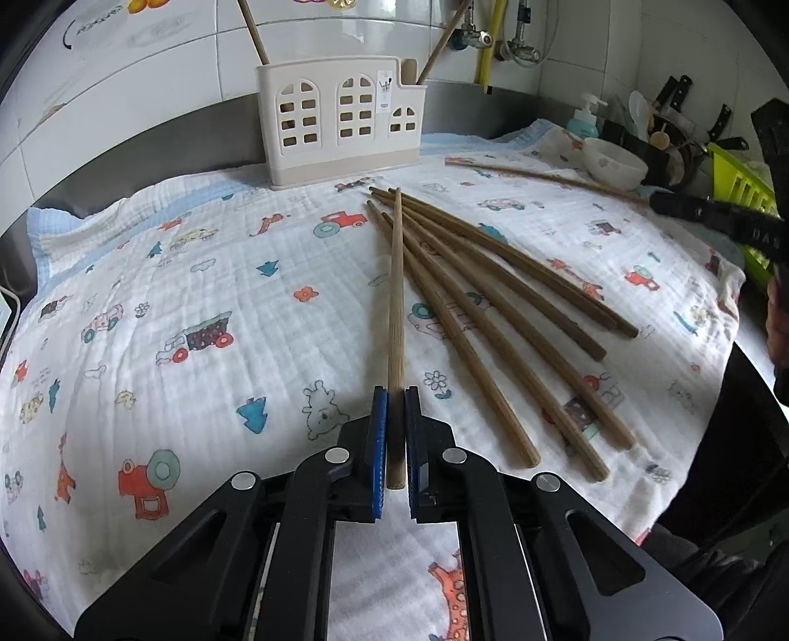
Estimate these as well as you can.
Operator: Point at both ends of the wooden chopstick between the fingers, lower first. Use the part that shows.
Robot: (x=395, y=488) and (x=397, y=189)
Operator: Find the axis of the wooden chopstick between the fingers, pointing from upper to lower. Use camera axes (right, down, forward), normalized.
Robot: (-0.01, 0.74, -0.67)
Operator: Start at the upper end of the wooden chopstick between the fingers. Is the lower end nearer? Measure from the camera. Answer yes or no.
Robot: yes
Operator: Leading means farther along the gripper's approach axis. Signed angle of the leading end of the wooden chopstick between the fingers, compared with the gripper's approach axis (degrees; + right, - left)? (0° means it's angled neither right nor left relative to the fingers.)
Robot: 1
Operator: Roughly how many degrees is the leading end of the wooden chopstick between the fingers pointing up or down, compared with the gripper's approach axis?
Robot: up by 32 degrees
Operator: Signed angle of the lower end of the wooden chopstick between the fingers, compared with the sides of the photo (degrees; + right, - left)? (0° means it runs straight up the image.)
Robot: 0
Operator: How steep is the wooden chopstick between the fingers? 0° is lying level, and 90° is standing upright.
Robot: 1 degree
